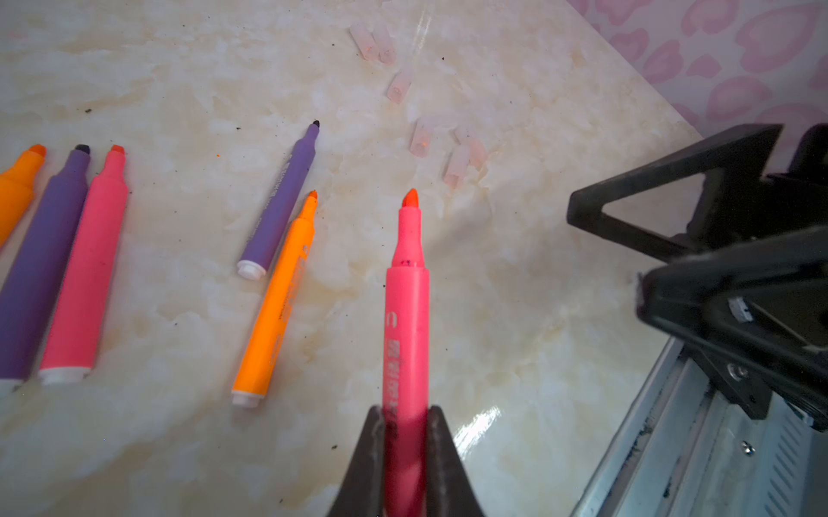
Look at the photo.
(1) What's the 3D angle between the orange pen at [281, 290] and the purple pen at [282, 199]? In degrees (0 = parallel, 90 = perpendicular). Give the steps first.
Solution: Ends: upper [314, 190]; lower [243, 406]
Axis, lower to upper (right, down, forward): (0.12, -0.88, 0.46)
Other ends: upper [317, 120]; lower [247, 279]
Other axis, lower to upper: (0.15, -0.87, 0.47)
Result: 2°.
